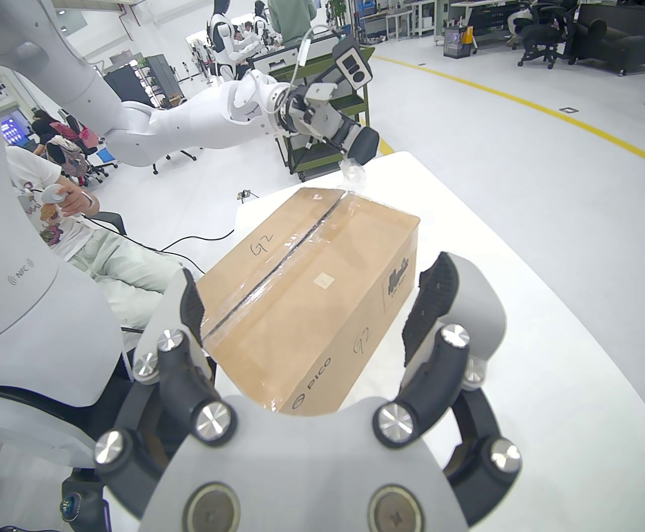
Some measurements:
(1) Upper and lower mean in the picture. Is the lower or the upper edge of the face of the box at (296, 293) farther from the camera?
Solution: The upper edge.
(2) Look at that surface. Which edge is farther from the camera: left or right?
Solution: The left edge.
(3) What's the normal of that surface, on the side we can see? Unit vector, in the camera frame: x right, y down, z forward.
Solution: x=-0.20, y=-0.63, z=-0.75
